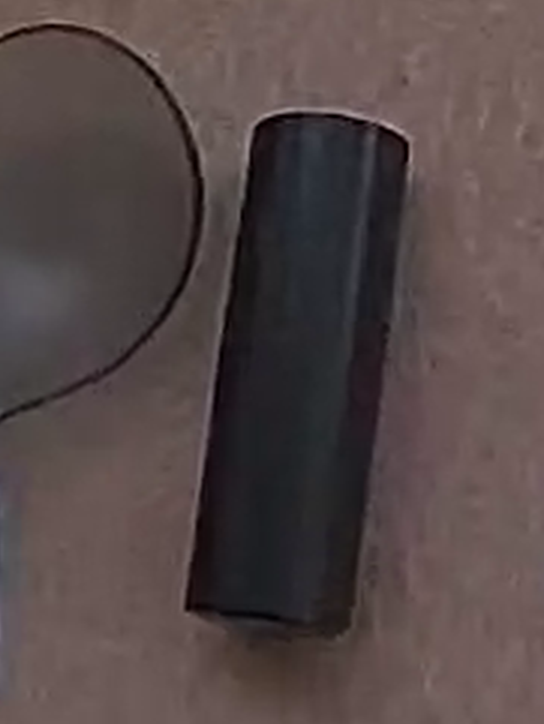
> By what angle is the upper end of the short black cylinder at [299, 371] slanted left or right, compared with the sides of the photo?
8 deg right
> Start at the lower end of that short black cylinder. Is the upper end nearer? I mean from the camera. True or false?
false
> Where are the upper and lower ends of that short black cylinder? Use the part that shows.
[334, 113] and [264, 627]
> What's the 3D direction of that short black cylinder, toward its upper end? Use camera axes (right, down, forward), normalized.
x=0.14, y=-0.98, z=0.16
